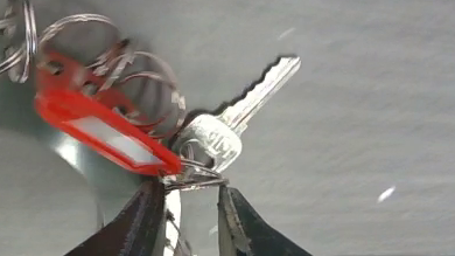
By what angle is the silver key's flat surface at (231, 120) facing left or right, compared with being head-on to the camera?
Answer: 27 deg right.
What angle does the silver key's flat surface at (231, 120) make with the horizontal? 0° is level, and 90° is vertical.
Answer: 2 deg.
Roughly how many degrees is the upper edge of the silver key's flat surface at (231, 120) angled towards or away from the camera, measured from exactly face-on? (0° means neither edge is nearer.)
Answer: 27 deg towards the camera.
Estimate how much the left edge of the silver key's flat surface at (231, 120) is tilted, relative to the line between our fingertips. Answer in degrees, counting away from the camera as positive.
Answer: -20
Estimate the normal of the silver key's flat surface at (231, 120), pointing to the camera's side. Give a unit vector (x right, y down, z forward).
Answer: [0.40, 0.43, -0.81]
